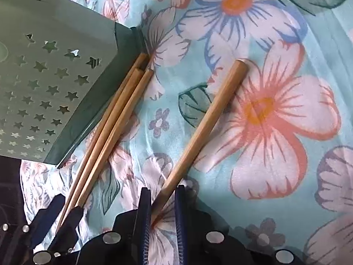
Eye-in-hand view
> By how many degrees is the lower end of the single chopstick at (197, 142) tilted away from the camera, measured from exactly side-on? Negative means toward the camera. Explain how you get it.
Ends: lower (147, 221); upper (244, 61)
Axis, upper to lower (right, down, forward): [-0.47, 0.84, 0.28]
Result: 19
